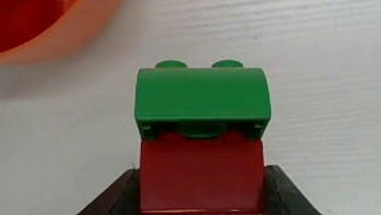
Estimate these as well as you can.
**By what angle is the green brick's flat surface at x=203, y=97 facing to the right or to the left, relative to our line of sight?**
3 deg to the right

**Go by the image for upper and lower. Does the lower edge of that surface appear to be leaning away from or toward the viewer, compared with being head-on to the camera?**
toward the viewer

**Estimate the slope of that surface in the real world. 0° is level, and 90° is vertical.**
32 deg

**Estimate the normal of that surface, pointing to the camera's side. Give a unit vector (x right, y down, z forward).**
x=0.02, y=-0.49, z=-0.87

